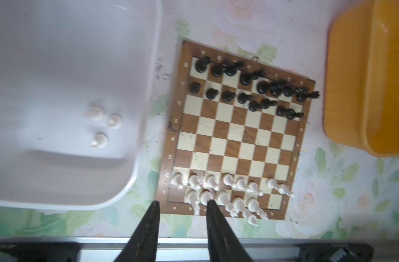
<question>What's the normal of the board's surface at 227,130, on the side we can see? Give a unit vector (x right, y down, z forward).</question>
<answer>(0.30, 0.13, -0.95)</answer>
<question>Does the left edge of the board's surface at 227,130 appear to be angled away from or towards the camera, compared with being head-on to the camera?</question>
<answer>towards</answer>
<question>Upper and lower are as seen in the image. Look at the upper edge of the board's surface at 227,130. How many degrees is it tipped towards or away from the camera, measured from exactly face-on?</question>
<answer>8° towards</answer>
